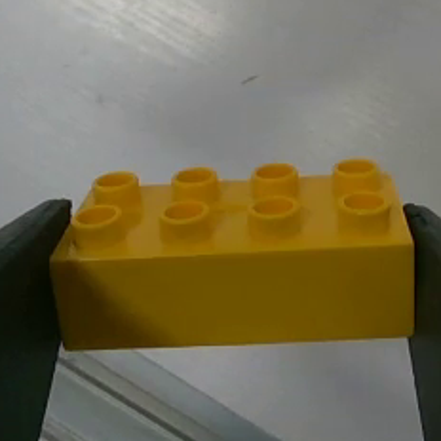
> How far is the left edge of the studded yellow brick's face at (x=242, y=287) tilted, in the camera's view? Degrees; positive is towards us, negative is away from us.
-3
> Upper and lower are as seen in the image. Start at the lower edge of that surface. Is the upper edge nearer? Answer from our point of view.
Yes
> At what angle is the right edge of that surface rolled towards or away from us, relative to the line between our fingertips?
1° towards
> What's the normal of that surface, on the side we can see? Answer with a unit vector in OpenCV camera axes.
[-0.08, 0.47, -0.88]
